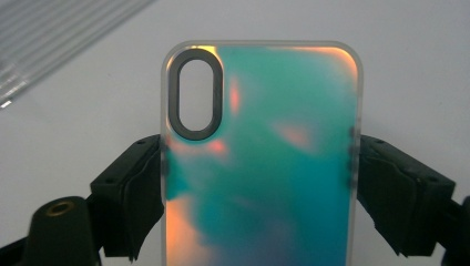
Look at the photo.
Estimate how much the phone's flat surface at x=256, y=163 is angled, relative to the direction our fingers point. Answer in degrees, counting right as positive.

-2

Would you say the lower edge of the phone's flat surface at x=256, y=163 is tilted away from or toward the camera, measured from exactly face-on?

away from the camera

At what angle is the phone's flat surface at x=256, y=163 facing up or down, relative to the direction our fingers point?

up by 10°

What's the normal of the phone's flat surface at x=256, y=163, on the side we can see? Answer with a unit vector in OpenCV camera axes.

(-0.02, 0.13, -0.99)

